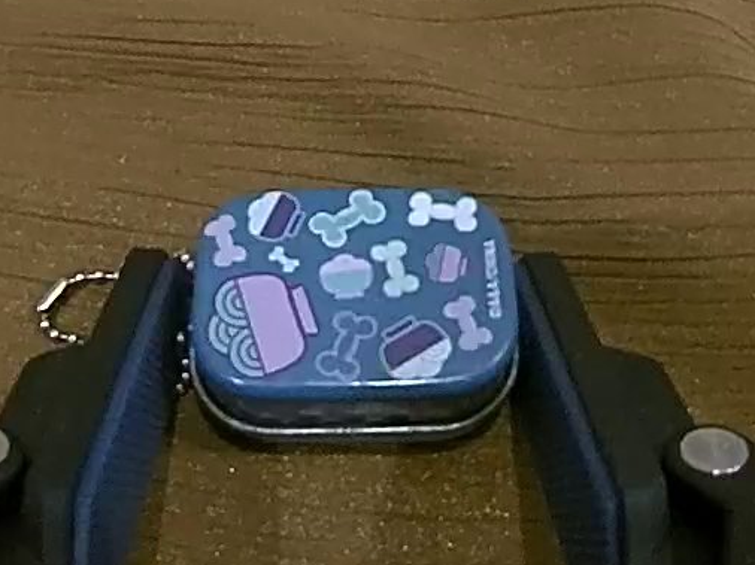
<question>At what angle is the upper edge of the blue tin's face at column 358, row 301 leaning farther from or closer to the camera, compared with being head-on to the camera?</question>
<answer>Farther from the camera by 19°.</answer>
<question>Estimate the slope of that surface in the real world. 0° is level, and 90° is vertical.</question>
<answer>5°.</answer>
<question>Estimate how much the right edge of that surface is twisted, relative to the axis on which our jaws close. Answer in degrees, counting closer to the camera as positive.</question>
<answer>2</answer>
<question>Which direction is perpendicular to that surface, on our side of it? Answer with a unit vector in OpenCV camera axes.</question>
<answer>(0.01, -0.34, -0.94)</answer>
